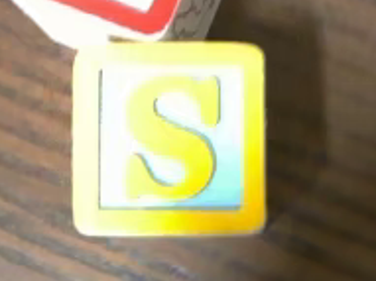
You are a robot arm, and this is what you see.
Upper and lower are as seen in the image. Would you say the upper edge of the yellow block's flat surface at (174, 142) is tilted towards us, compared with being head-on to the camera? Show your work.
Normal (right, down, forward): [-0.11, -0.17, -0.98]
Result: No

